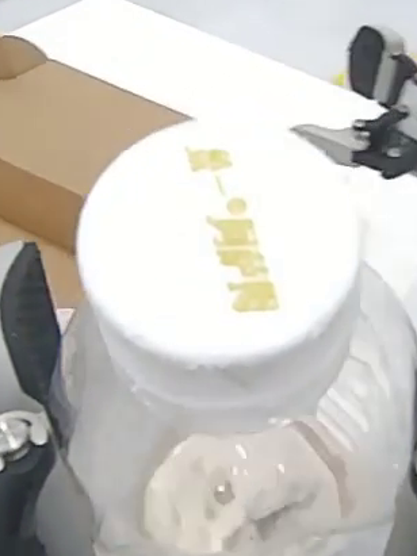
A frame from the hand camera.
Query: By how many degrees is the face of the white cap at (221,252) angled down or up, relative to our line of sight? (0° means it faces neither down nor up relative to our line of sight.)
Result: 34° up
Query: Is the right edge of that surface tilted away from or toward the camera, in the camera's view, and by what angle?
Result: 1° toward
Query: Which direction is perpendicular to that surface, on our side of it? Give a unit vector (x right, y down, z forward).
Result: (-0.03, -0.53, -0.85)
